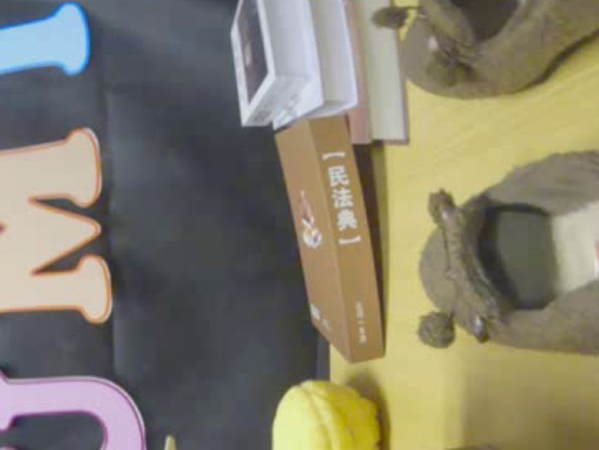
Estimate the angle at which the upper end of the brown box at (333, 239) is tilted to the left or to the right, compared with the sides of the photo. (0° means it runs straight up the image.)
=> 10 degrees to the left
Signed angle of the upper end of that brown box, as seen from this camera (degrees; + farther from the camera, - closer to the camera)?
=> -8
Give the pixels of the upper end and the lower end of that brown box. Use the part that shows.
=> (307, 119) and (351, 361)
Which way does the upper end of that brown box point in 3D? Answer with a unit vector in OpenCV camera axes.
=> [-0.16, -0.98, -0.09]
